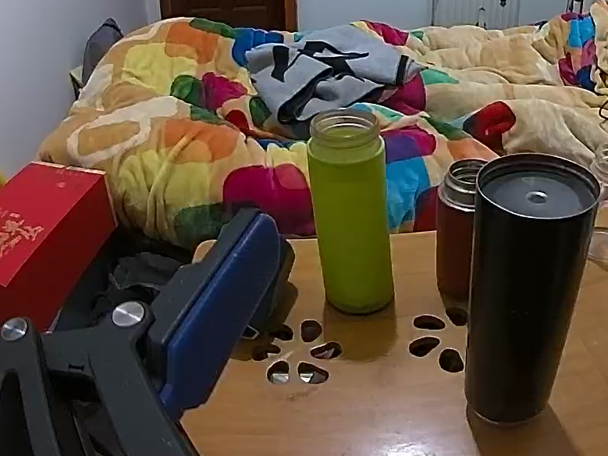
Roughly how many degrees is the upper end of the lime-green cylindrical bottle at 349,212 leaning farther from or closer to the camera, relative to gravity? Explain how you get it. Ends: upper 342,110; lower 361,313
Axis, lower to upper (right, down, forward): x=-0.11, y=-0.81, z=-0.58
Up: x=-0.11, y=-0.80, z=-0.59
Result: 1° farther from the camera
